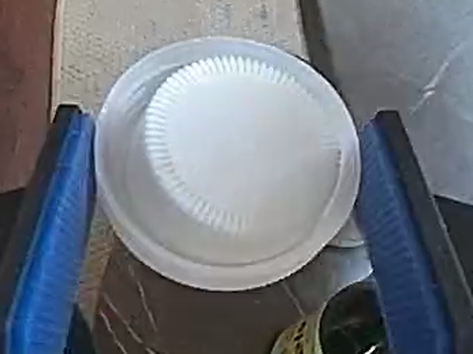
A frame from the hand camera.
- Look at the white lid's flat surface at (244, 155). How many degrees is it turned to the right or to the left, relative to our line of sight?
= To the right by 10°
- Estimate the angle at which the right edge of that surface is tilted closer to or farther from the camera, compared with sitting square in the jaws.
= Farther from the camera by 7°
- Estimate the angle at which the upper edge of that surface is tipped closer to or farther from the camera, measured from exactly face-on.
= Farther from the camera by 18°
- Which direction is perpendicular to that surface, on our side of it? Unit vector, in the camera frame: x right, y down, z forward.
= (0.15, -0.27, -0.95)
